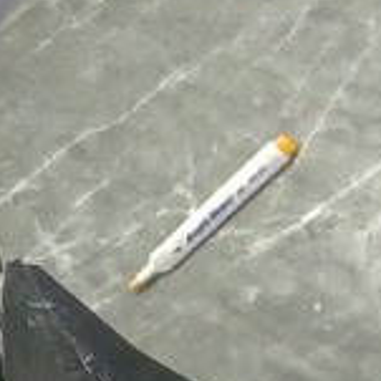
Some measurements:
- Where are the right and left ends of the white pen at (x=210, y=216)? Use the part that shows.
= (x=293, y=139) and (x=131, y=290)
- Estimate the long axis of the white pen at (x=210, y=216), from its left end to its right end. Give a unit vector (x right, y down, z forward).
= x=0.71, y=-0.70, z=-0.12
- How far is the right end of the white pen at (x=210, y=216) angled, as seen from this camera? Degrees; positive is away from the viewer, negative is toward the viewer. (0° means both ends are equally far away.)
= -7
